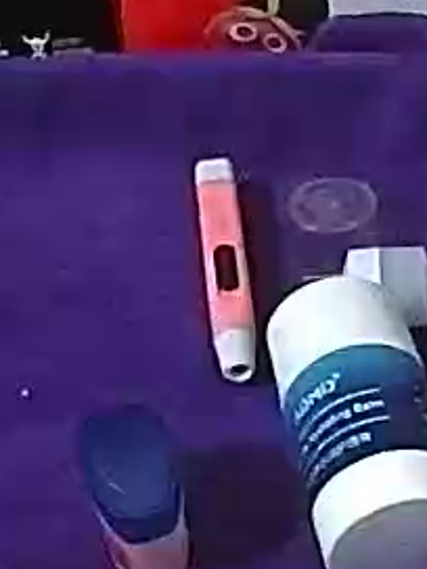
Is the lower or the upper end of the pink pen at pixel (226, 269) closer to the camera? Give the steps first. Ends: upper (211, 157); lower (240, 382)
Axis, lower to upper (right, down, forward): (-0.08, -0.69, 0.72)
Result: Lower
